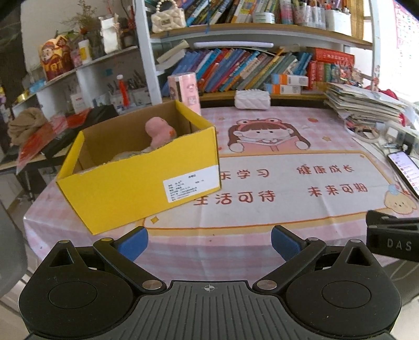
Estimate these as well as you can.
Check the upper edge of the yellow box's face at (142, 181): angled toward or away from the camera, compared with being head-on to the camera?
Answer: Toward the camera.
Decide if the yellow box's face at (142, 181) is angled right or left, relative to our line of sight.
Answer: Right.
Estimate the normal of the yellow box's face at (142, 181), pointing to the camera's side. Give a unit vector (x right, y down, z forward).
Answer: x=0.41, y=0.51, z=-0.76
